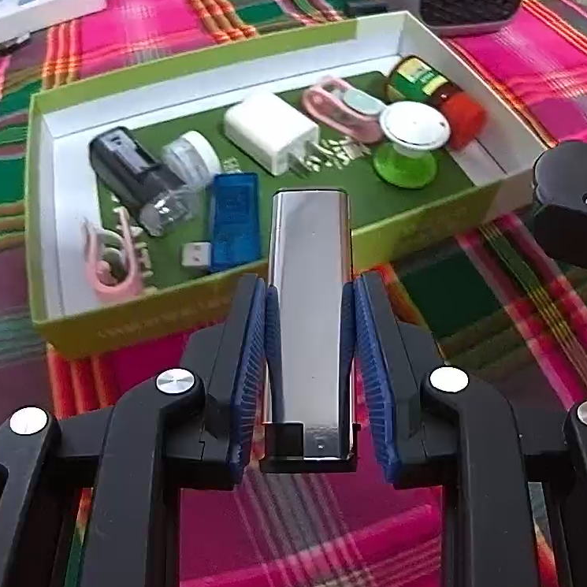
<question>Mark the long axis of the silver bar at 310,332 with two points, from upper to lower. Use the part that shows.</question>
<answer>310,190 and 311,473</answer>
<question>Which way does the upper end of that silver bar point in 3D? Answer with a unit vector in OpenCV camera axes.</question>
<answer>[0.02, -0.85, 0.52]</answer>
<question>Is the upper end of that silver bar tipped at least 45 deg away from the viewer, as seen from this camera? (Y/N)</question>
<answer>N</answer>
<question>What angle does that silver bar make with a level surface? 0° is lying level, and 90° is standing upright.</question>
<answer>3 deg</answer>
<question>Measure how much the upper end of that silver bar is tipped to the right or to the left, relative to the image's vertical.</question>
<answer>0 deg</answer>
